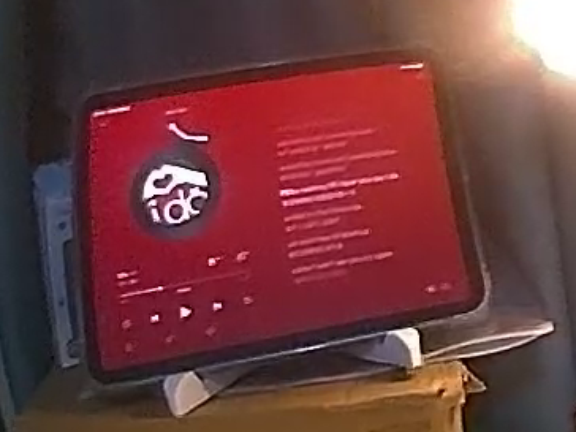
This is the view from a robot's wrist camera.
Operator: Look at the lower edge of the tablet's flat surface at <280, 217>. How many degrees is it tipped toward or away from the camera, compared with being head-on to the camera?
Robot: 23° toward
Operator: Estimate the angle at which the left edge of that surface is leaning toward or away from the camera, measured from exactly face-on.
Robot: 6° away
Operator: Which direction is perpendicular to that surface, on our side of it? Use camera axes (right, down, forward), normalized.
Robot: [-0.08, -0.39, -0.92]
